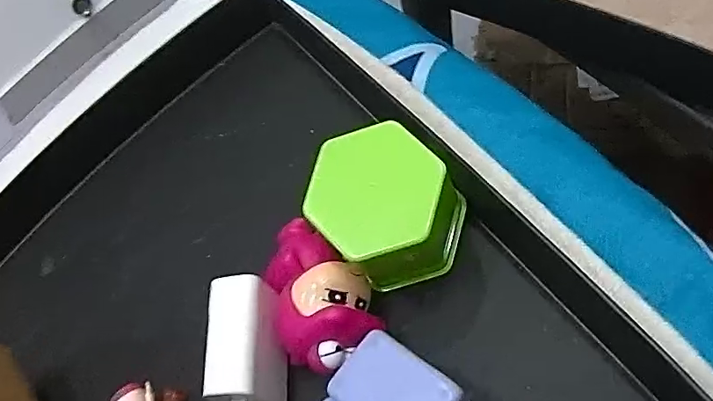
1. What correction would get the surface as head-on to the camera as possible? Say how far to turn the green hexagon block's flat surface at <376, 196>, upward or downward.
Turn it 18° downward
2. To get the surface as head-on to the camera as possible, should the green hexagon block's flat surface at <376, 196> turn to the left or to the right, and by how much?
Turn it 14° to the right
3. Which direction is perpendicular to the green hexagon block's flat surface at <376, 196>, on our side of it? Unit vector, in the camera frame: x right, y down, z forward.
(-0.25, -0.30, -0.92)
